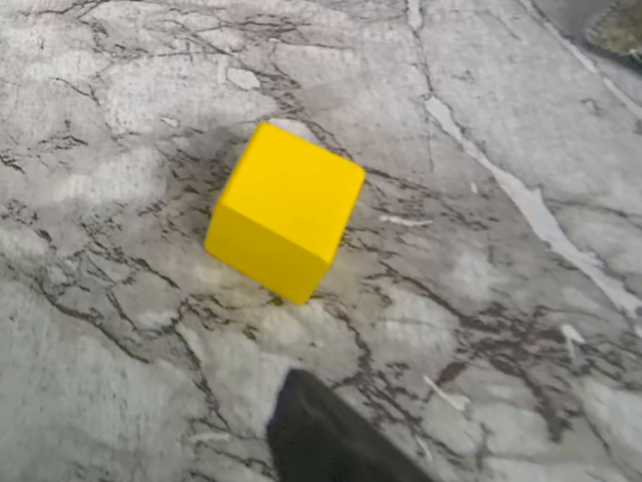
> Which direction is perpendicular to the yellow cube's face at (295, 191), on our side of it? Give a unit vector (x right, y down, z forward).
[0.27, -0.41, -0.87]
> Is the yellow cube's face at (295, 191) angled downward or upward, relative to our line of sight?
up
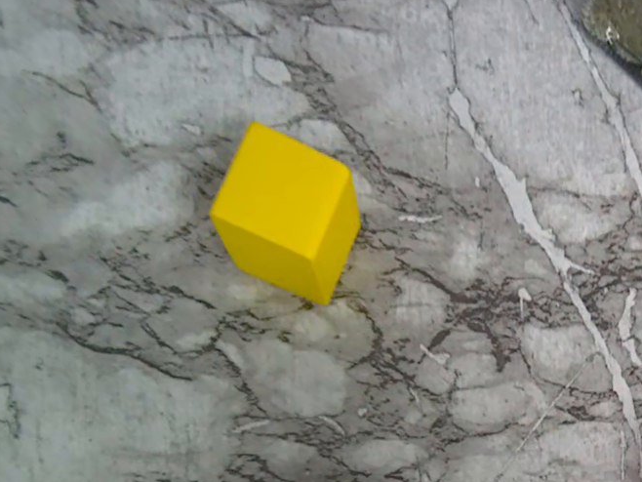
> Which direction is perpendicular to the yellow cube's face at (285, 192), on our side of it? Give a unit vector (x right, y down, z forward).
[-0.11, -0.45, -0.89]
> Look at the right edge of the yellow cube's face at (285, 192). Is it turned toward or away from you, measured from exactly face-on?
toward
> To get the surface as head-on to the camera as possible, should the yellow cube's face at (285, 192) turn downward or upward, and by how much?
turn it down by 30°
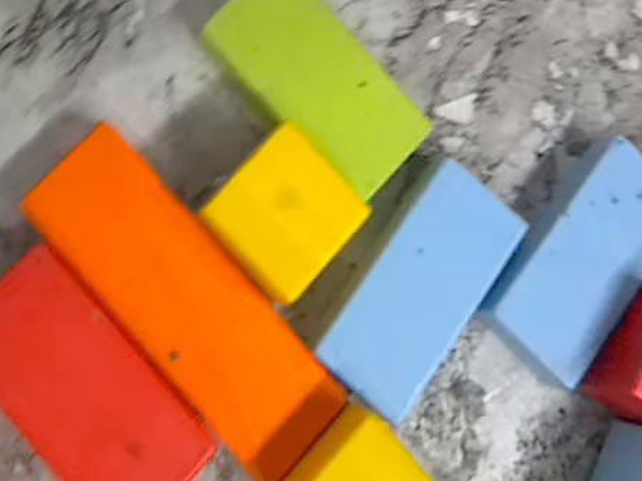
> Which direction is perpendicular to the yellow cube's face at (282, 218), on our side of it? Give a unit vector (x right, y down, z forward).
[0.25, -0.01, -0.97]
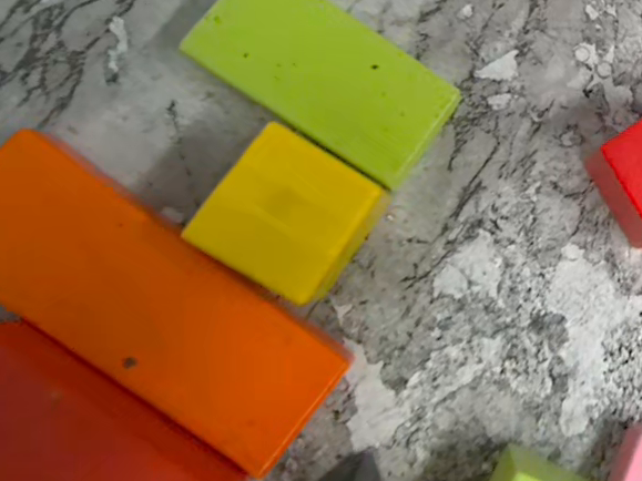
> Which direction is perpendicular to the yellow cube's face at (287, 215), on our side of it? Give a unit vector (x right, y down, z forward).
[-0.13, 0.00, -0.99]
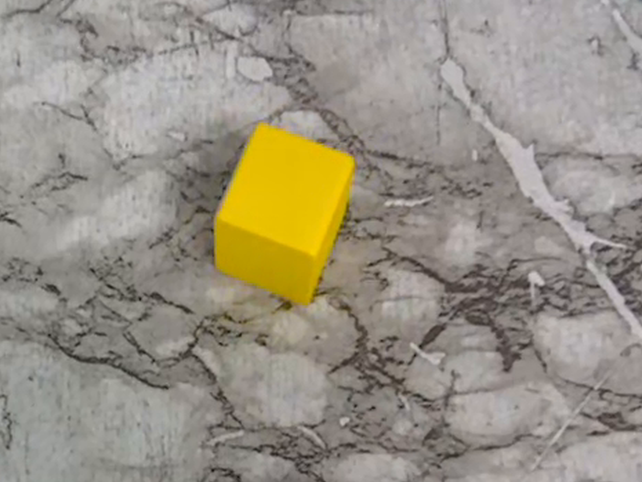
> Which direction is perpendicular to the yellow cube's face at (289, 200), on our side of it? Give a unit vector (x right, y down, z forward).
[0.09, -0.43, -0.90]
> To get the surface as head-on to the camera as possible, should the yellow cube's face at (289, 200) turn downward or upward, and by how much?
turn it down by 28°
